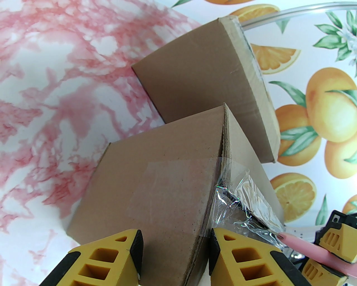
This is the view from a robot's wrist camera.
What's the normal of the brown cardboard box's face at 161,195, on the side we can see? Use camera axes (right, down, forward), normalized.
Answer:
(-0.59, -0.59, -0.54)
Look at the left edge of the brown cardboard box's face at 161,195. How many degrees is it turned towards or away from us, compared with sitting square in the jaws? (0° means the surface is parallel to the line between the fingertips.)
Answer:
away from us by 39 degrees
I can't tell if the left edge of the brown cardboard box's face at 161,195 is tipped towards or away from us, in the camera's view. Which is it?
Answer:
away from us
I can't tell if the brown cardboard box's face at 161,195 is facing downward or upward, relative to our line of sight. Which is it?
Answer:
upward
